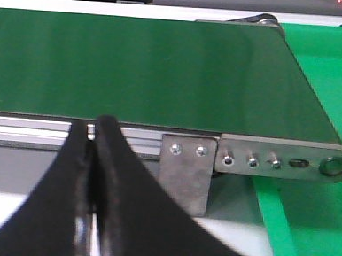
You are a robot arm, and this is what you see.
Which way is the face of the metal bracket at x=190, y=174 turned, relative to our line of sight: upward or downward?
down

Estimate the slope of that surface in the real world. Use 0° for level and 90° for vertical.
87°

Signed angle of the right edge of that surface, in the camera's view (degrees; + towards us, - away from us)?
-4

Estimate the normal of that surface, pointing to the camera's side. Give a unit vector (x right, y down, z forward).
(0.03, 0.63, -0.77)

